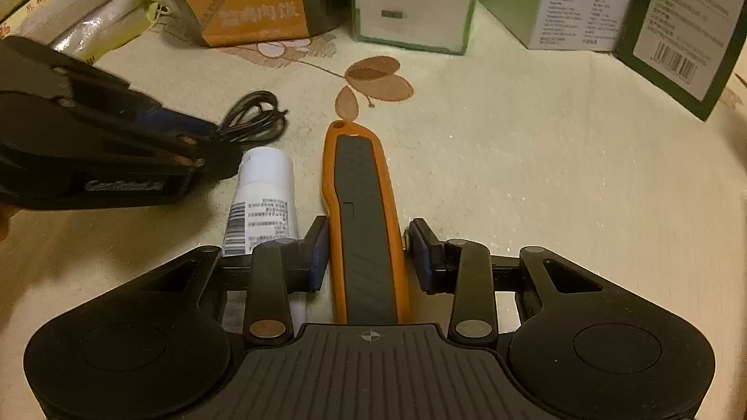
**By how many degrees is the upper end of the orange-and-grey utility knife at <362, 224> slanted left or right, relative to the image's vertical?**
8 degrees left

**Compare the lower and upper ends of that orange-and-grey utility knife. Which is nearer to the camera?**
The lower end

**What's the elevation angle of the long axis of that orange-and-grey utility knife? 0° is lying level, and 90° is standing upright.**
1 degree

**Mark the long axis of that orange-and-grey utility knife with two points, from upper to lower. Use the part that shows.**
<348, 119> and <377, 327>

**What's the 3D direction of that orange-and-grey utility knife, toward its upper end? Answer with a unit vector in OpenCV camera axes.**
x=-0.13, y=-0.82, z=0.55

